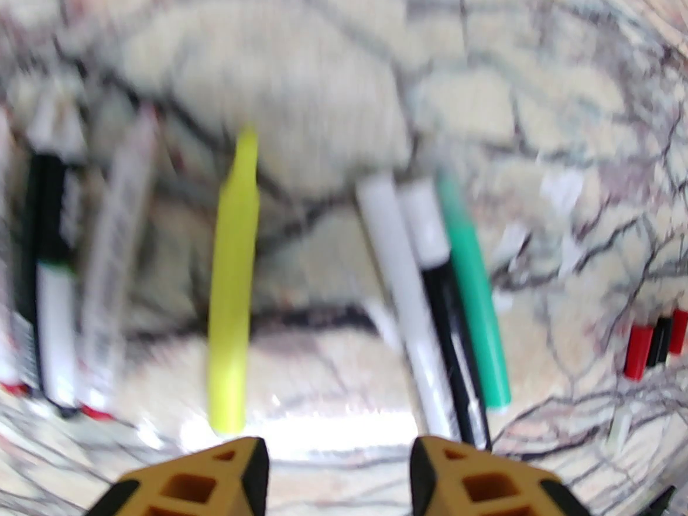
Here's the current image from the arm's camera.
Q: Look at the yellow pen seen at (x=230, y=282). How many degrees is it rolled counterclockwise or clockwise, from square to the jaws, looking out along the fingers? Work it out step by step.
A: Ends: upper (x=248, y=130); lower (x=225, y=434)
Axis, lower to upper (right, down, forward): [0.10, -0.99, -0.02]
Fingers: [-0.05, -0.45, 0.89]
Result: CW by 6°.
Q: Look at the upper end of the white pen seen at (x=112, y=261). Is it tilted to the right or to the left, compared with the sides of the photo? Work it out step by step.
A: Ends: upper (x=153, y=106); lower (x=99, y=418)
Result: Right.
